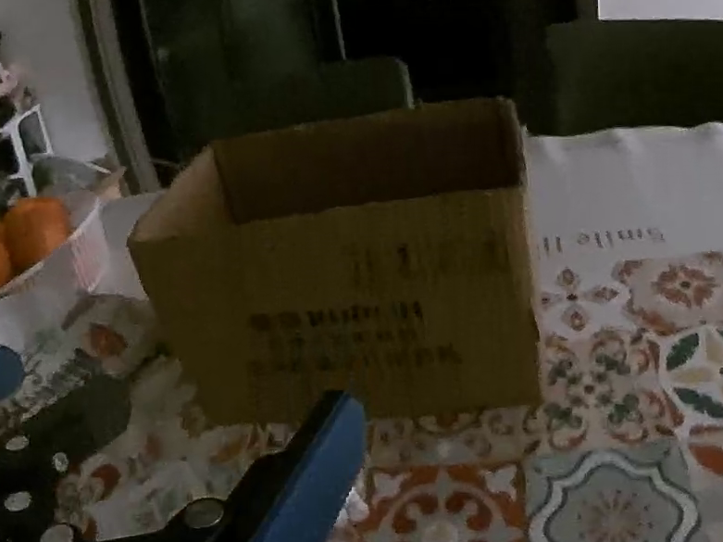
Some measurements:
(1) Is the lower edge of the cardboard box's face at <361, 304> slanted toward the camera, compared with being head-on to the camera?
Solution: No
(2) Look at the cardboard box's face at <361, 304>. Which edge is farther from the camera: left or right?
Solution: Left
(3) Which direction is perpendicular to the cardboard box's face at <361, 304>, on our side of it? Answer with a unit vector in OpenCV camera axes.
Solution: (-0.16, 0.58, -0.80)
